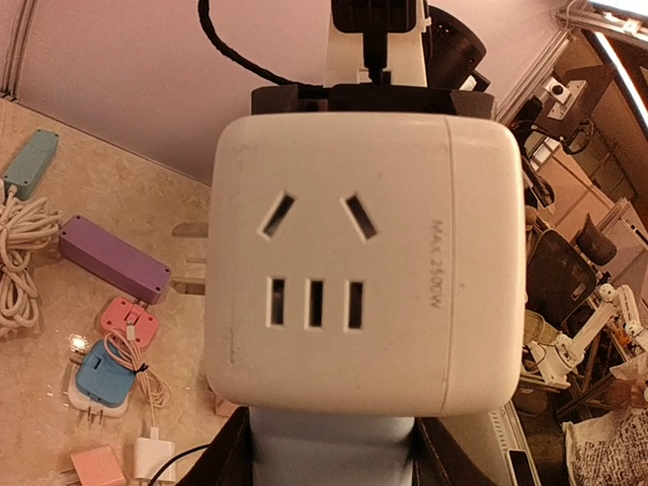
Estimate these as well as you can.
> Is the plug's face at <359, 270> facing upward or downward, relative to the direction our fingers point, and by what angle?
up by 31 degrees
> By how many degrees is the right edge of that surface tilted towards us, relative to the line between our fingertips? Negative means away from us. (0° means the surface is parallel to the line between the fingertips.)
4
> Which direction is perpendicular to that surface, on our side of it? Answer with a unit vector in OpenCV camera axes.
x=-0.08, y=-0.09, z=-0.99
